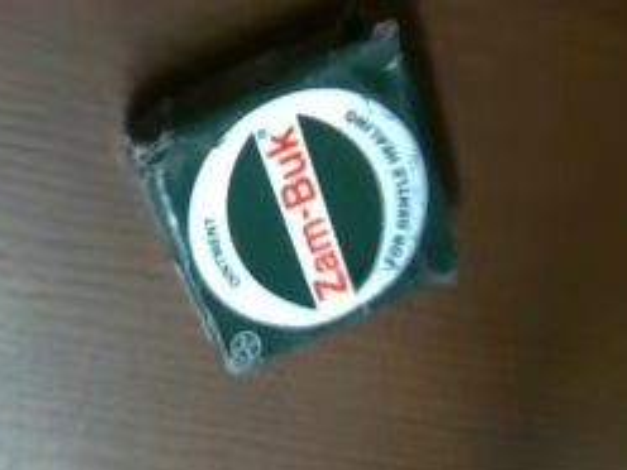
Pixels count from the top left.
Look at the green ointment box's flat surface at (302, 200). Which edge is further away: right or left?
the right edge
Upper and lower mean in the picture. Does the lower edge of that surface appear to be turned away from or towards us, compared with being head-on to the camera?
away from us
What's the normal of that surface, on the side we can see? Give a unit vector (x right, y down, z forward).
[0.27, 0.35, -0.90]
